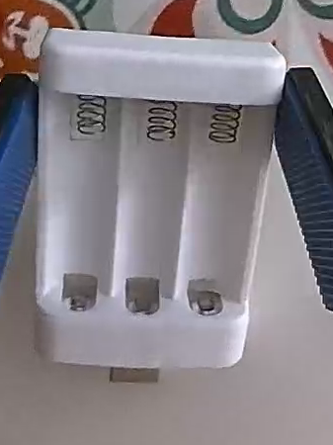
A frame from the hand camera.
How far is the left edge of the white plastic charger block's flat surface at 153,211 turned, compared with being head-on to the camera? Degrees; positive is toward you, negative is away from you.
-4
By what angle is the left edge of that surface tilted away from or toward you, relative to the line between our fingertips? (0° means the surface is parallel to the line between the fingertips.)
Away from me by 3°
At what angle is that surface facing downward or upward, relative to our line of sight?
Downward by 24°
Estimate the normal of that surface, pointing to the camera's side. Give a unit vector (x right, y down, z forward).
[-0.04, 0.43, -0.90]
